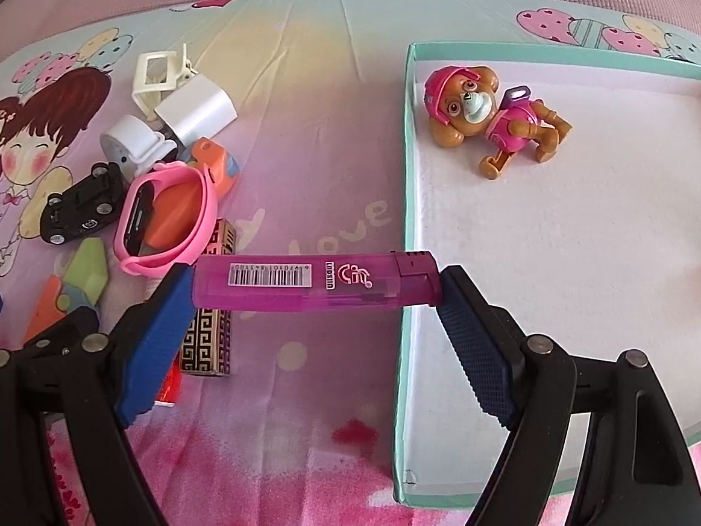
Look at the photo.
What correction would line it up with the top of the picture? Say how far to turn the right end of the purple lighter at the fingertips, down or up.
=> 0 degrees
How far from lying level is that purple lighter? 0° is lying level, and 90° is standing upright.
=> 11 degrees
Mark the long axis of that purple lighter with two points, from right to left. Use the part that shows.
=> (439, 279) and (193, 280)
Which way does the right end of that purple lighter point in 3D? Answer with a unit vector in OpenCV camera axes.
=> x=0.99, y=-0.02, z=0.11
